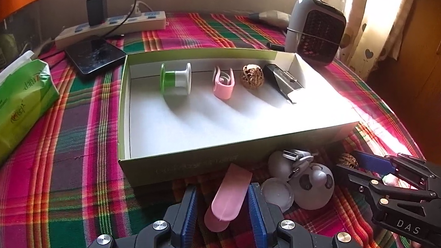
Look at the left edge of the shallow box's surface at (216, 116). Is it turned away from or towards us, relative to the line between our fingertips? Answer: Towards us
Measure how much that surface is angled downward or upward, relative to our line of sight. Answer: 45° upward
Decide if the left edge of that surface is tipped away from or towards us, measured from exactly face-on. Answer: Towards us
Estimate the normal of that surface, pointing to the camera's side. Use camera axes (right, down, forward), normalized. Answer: x=0.17, y=-0.67, z=-0.72
